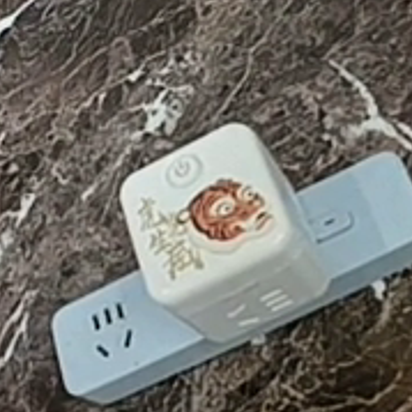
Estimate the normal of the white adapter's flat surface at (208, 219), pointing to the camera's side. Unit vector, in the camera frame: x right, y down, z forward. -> [-0.38, -0.40, -0.83]
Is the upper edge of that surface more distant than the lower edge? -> Yes.
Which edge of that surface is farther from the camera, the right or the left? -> Left.
